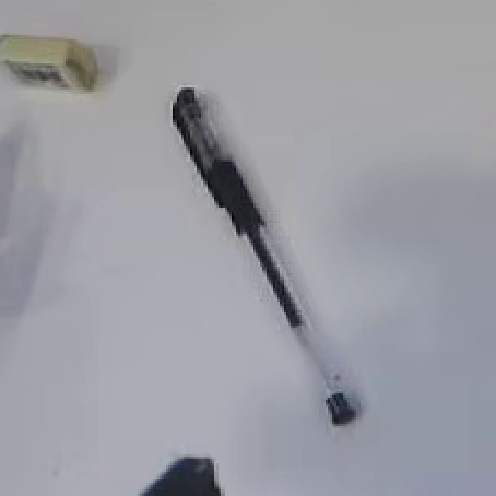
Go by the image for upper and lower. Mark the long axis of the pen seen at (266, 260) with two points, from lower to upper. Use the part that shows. (352, 421) and (177, 92)
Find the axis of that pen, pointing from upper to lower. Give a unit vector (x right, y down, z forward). x=0.41, y=0.80, z=-0.43
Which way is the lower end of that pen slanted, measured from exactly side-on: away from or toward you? Toward.
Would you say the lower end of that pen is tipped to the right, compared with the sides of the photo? Yes.
